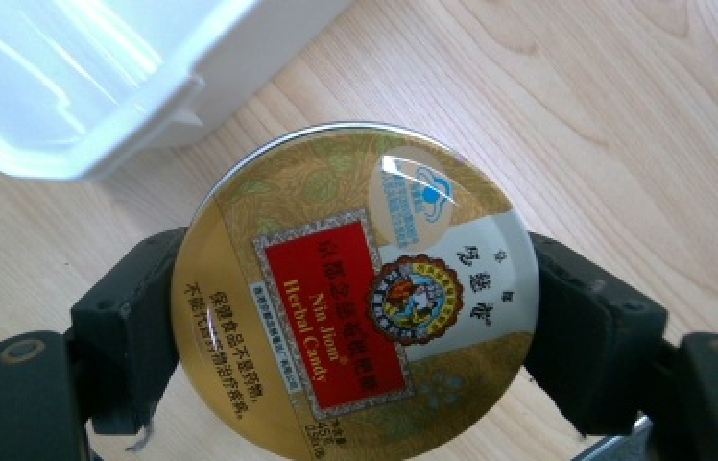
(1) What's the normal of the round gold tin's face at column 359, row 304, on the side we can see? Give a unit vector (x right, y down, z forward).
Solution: [0.12, 0.29, -0.95]
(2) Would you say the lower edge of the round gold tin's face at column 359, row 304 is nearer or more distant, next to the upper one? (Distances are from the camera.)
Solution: more distant
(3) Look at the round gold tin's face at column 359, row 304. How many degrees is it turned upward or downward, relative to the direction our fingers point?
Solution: 1° up
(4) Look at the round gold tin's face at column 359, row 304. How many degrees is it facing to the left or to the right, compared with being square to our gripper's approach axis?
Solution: 0°
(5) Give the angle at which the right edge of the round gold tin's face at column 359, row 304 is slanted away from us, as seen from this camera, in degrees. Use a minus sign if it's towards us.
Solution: 8
